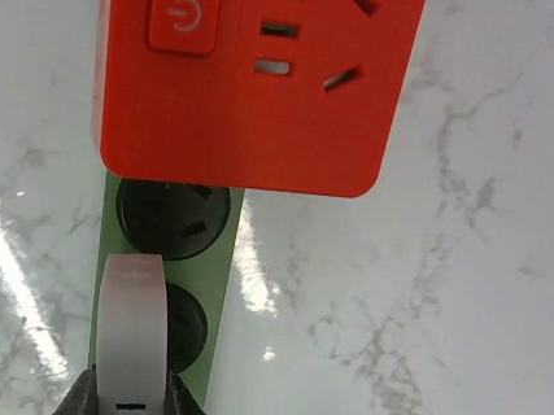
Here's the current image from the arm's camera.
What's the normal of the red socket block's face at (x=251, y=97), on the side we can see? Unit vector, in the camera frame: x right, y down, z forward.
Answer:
(0.30, 0.28, -0.91)
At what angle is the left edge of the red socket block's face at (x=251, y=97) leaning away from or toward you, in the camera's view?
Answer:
Toward by 15°.
